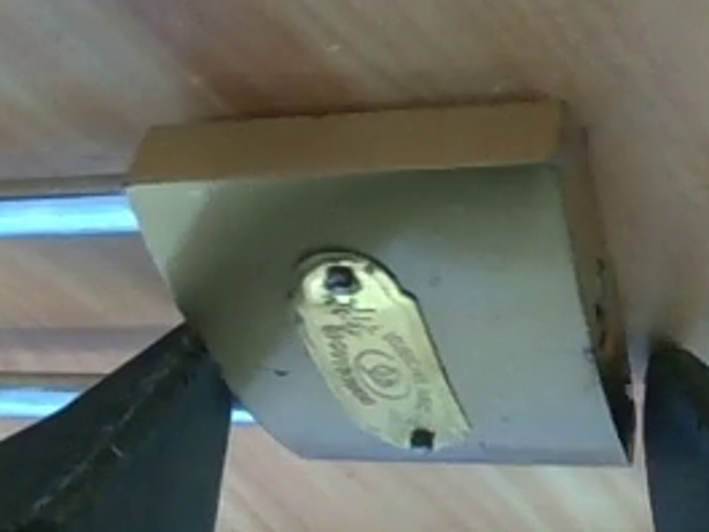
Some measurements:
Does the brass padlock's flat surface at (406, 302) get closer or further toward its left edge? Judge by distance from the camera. further
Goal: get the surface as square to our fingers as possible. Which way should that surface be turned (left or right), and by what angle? turn it right by 8°
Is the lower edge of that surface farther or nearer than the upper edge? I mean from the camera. farther
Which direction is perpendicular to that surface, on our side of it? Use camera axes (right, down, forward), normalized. (-0.21, 0.75, -0.63)
